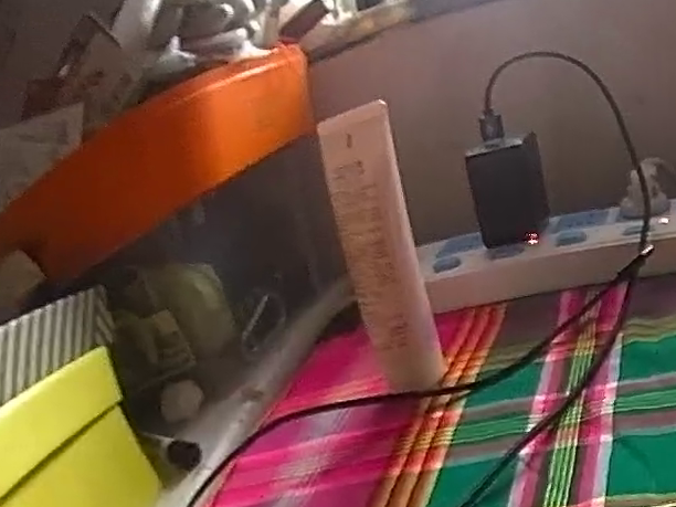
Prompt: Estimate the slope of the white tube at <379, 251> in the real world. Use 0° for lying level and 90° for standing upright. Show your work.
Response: Ends: upper <350, 109>; lower <421, 392>
Axis, lower to upper (right, down, forward): [-0.33, -0.93, -0.14]
Up: [-0.36, -0.91, -0.22]
Result: 85 degrees

